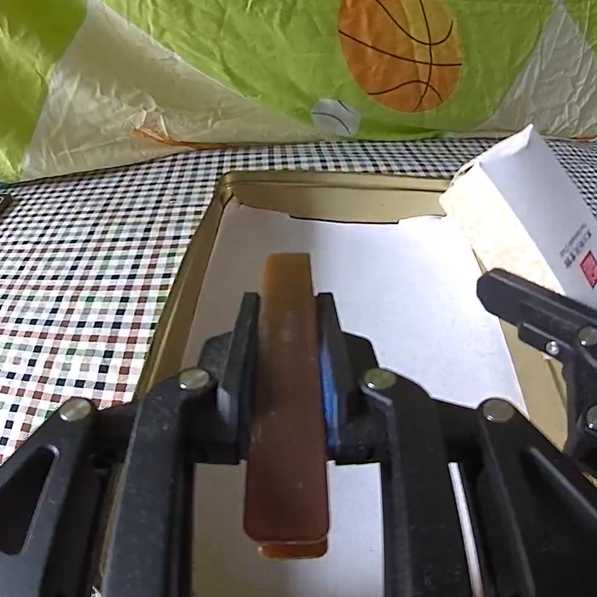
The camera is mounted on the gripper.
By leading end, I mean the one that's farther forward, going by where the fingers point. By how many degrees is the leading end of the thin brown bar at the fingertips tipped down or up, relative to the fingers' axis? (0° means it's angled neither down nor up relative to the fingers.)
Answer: Up by 11°.
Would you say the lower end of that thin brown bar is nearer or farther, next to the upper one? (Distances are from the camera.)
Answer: Nearer.
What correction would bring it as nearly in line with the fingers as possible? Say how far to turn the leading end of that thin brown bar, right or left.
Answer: Turn it left by 1°.
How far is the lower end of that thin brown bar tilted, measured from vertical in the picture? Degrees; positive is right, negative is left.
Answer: 0
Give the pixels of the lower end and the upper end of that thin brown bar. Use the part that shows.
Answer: x=288, y=558 and x=289, y=253
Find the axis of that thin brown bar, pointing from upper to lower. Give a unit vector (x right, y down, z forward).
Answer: (0.02, 0.65, -0.76)
